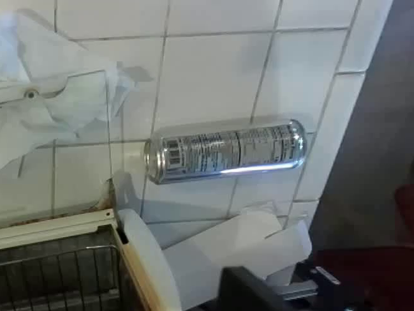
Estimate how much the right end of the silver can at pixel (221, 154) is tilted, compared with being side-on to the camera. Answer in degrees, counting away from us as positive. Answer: 26
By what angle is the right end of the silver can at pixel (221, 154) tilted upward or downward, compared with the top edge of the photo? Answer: up by 6 degrees
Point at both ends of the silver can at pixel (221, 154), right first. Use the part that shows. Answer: (307, 145) and (145, 163)
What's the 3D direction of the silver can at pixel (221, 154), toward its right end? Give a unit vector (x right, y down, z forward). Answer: [0.91, -0.08, 0.40]
